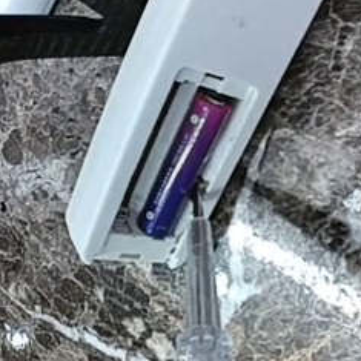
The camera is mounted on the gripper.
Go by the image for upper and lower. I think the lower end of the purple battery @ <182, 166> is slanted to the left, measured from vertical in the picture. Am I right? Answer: Yes
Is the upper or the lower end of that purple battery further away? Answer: The lower end
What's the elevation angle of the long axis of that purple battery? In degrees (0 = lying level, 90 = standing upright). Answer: 0 deg
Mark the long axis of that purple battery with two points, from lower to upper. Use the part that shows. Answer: <150, 236> and <215, 96>
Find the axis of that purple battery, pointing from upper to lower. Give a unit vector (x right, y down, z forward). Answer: (-0.39, 0.83, 0.40)
